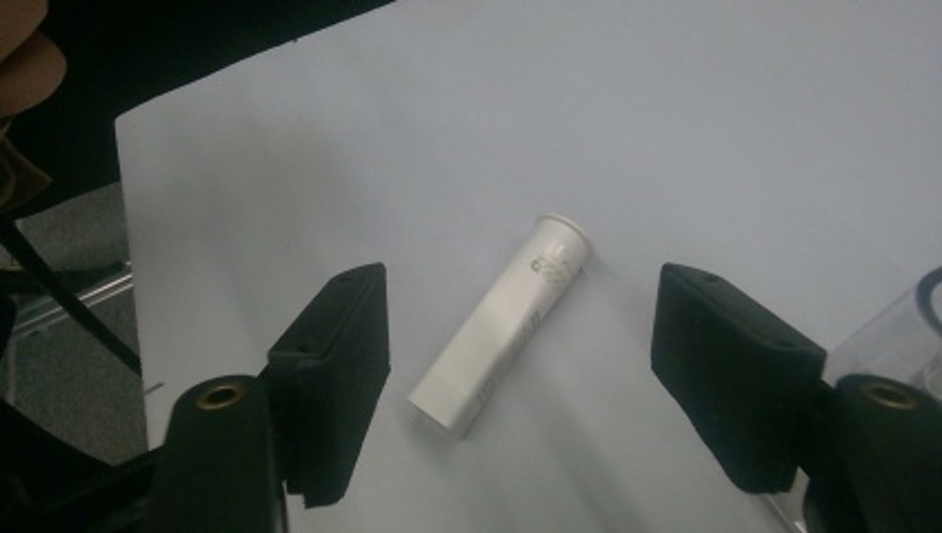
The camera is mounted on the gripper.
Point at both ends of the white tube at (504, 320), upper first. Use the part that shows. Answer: (574, 224) and (432, 419)
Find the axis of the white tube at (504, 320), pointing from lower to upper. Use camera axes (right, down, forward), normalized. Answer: (0.59, -0.74, 0.33)
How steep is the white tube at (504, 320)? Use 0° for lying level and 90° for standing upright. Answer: 2°
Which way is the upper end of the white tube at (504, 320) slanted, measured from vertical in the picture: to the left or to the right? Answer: to the right
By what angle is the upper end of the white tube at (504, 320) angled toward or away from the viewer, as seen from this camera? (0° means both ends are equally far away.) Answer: 18° away from the viewer
